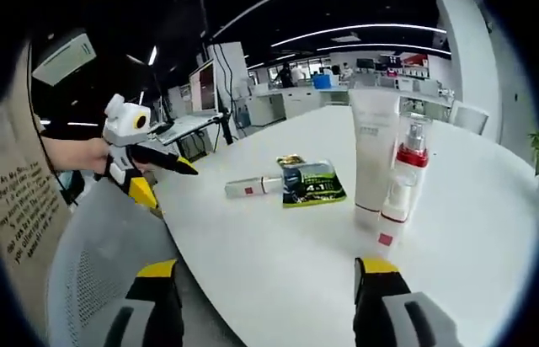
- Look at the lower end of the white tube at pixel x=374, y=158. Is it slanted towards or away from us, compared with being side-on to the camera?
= away
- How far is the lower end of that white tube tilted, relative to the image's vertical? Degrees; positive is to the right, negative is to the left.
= -5
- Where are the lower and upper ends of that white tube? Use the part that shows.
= x=363, y=227 and x=374, y=89
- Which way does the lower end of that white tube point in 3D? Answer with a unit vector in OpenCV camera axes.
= x=0.15, y=0.90, z=0.41
